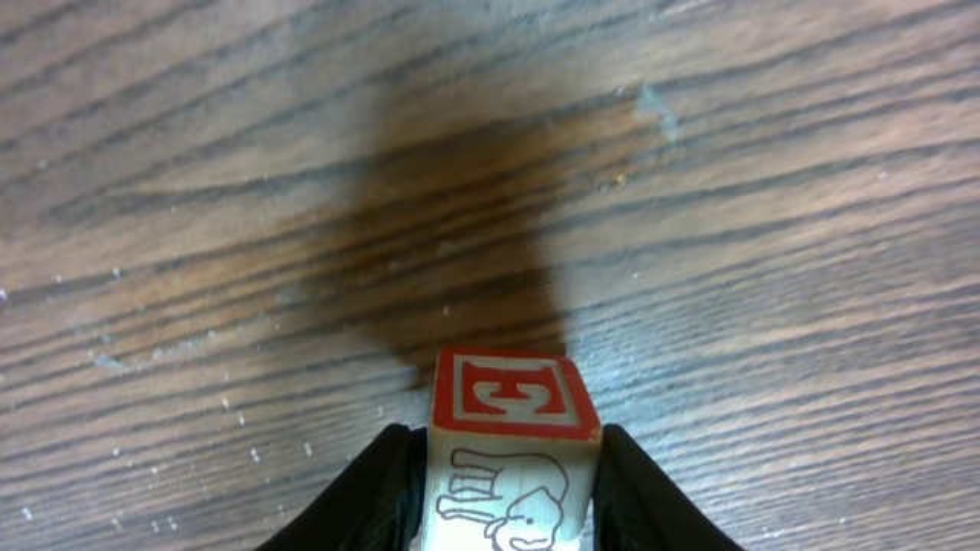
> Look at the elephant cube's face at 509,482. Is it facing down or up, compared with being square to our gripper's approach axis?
Up.
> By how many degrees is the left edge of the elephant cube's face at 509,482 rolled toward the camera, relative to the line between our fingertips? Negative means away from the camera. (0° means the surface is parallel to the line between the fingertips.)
-1
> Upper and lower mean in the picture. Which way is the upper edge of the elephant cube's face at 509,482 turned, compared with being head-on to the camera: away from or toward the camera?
Toward the camera.
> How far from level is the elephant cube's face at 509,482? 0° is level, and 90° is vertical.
7 degrees.
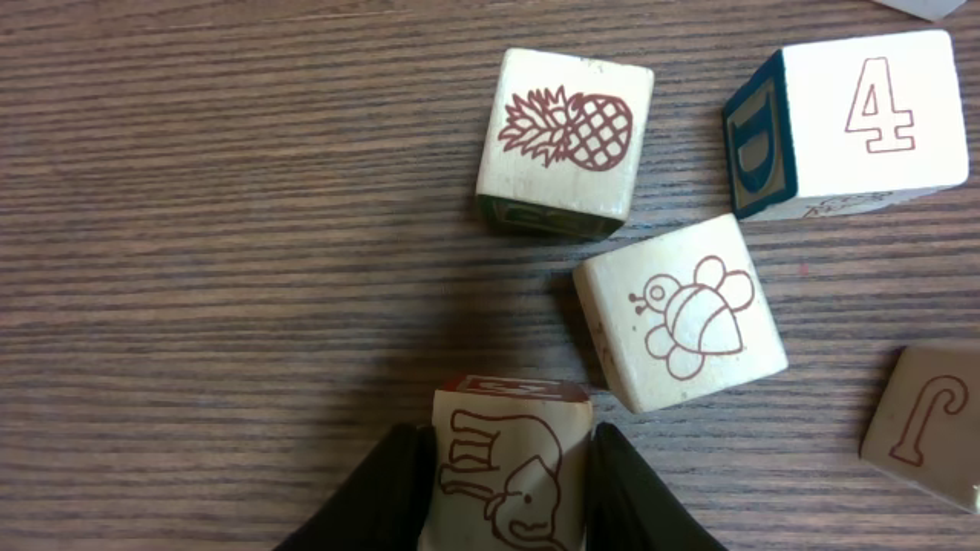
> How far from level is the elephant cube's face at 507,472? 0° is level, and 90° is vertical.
2 degrees.
